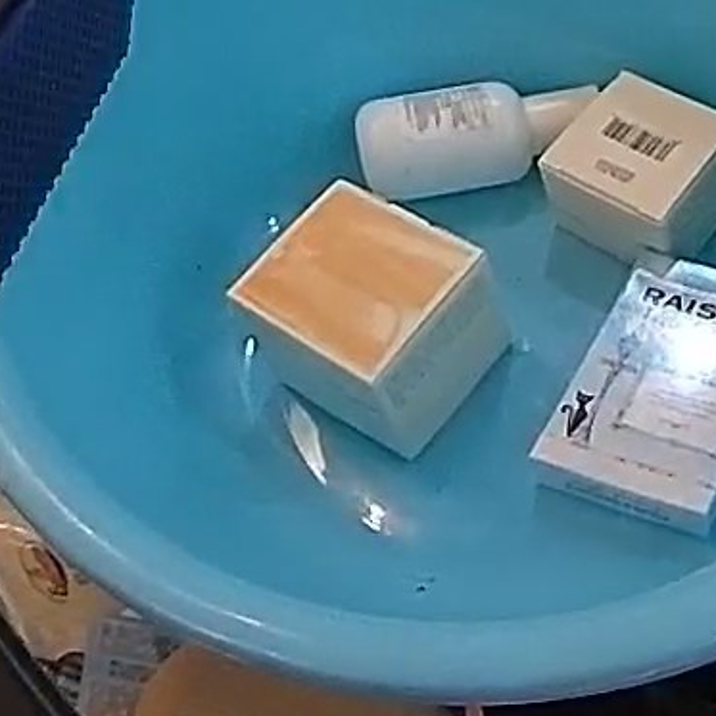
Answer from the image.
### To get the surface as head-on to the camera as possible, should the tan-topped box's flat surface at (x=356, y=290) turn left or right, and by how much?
turn it right by 16 degrees

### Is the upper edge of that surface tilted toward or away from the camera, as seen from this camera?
away from the camera

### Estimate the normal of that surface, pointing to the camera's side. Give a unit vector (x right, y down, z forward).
(-0.24, -0.44, -0.87)

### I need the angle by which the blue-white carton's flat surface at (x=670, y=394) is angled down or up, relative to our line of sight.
up by 26 degrees

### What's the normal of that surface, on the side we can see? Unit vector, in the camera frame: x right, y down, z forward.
(-0.23, -0.48, -0.85)

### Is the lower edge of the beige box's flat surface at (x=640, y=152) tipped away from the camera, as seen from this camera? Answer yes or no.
no

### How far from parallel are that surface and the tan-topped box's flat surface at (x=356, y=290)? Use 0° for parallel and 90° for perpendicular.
2 degrees

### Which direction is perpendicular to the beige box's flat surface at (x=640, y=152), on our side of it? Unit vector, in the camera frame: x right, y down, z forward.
(-0.26, -0.42, -0.87)

